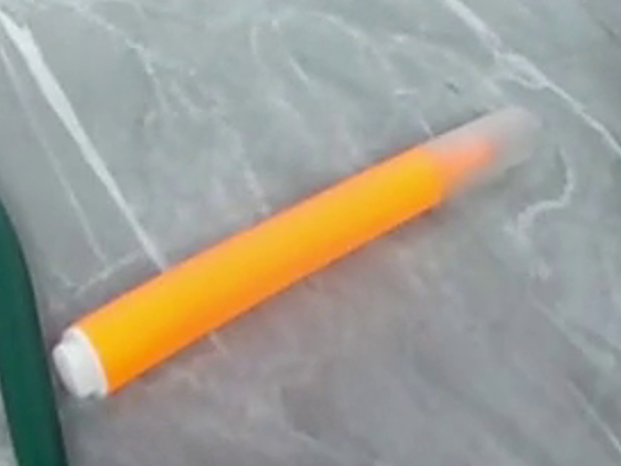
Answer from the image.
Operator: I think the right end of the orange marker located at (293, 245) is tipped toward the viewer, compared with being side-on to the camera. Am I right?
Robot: Nope.
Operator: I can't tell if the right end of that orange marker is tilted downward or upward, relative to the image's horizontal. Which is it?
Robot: Upward.
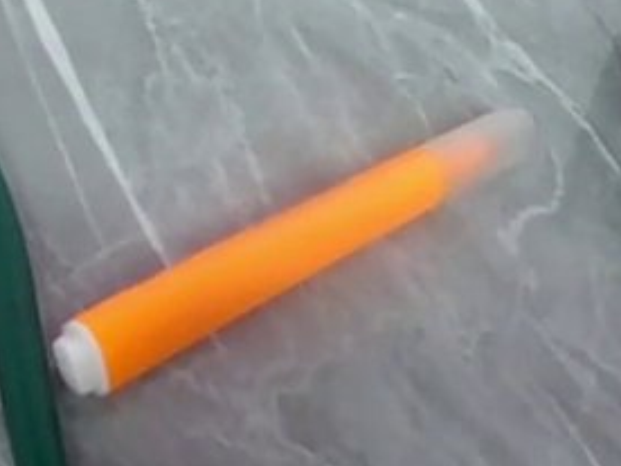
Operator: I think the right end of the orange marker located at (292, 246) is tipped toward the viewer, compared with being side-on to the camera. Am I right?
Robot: Nope.
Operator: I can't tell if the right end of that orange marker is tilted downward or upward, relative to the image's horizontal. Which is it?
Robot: Upward.
